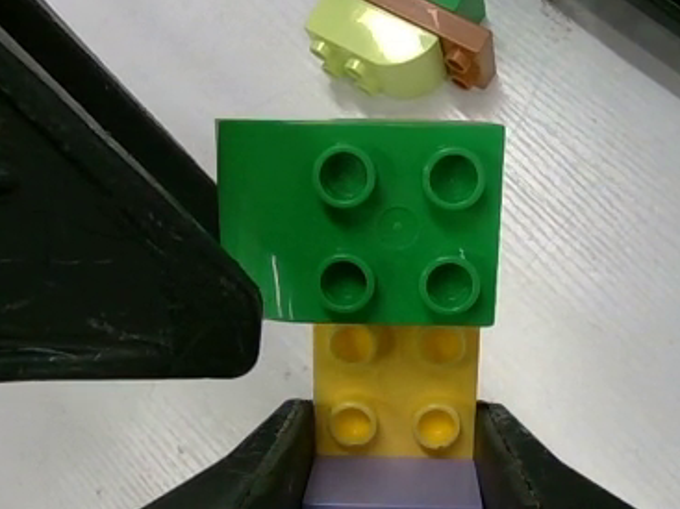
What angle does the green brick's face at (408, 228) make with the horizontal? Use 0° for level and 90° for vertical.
20°

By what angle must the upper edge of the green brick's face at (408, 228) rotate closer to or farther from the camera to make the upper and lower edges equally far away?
Turn it 5° farther from the camera

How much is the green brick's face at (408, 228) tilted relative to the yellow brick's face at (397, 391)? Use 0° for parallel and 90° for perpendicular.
2°

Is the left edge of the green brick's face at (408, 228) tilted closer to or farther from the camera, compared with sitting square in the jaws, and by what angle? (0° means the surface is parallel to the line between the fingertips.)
2° farther from the camera

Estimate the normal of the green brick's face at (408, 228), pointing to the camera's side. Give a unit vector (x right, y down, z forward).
(-0.12, 0.12, -0.98)

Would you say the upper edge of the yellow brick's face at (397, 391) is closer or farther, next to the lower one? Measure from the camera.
Closer

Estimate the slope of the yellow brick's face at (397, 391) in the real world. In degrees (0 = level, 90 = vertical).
22°

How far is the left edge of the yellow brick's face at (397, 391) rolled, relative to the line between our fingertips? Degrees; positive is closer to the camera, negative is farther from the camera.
0

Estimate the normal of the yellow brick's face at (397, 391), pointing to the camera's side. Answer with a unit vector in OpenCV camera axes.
(-0.09, 0.14, -0.99)

